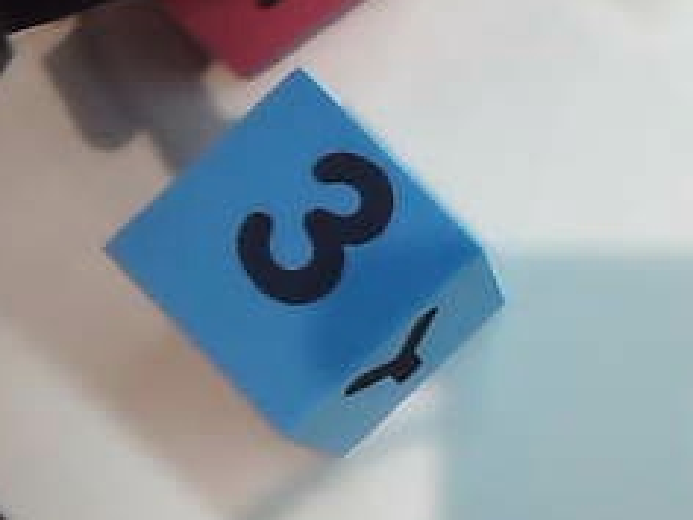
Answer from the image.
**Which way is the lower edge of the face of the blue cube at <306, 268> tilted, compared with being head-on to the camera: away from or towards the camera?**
towards the camera

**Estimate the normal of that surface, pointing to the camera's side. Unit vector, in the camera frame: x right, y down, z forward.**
[-0.18, -0.22, -0.96]

